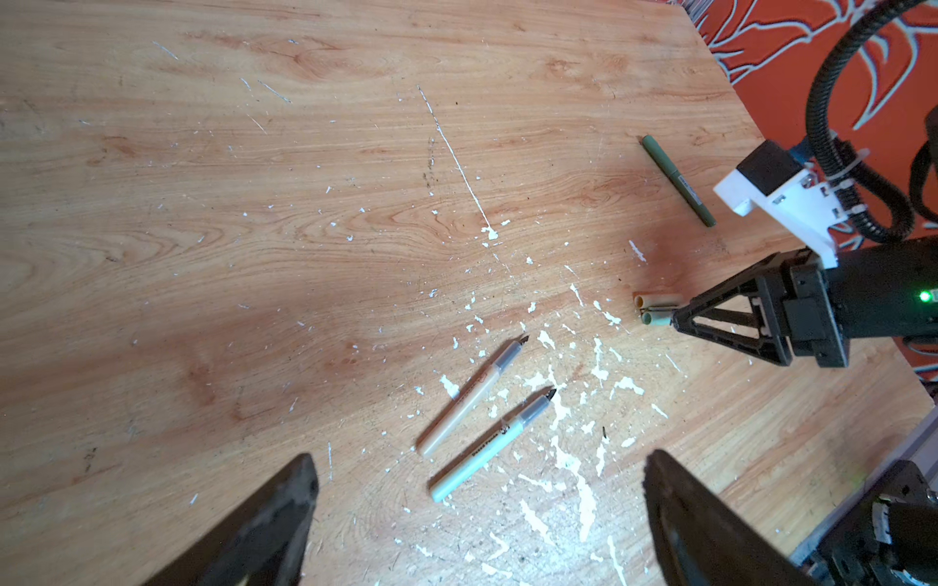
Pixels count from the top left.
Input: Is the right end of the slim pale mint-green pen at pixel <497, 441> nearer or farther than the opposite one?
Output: Farther
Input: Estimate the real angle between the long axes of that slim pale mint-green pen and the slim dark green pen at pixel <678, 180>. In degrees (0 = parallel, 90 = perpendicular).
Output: 87 deg
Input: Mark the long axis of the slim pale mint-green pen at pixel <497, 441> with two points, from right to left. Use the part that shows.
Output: <556, 390> and <432, 497>
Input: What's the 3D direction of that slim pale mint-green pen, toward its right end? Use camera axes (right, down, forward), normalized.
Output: [0.81, -0.45, 0.38]
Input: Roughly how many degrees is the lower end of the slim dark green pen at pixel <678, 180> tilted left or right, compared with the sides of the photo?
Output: 38 deg right
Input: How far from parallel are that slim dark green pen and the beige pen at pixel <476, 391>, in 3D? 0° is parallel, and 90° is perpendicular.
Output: 82 deg
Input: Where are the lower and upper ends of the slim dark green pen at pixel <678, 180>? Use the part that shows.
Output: <713, 225> and <643, 137>
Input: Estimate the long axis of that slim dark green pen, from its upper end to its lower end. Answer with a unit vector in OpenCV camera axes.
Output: [0.57, 0.82, -0.12]
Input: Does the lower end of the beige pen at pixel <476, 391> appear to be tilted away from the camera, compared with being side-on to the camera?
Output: Nope
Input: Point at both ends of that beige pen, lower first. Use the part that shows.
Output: <420, 453> and <527, 335>
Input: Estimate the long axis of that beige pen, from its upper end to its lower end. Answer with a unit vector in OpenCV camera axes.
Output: [-0.70, 0.60, -0.38]
